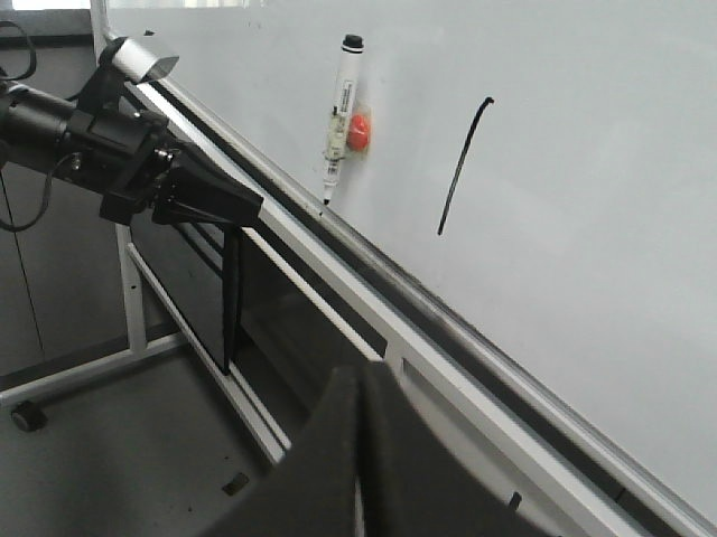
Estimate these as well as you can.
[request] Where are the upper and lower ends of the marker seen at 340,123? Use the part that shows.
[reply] 354,35 and 326,204
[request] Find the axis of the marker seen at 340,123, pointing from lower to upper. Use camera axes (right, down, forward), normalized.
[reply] x=0.18, y=-0.83, z=-0.53
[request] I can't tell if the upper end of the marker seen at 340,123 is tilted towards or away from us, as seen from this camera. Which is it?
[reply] Towards us.
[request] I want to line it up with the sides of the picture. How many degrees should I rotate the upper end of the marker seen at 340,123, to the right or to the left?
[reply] Turn it 9° to the left.
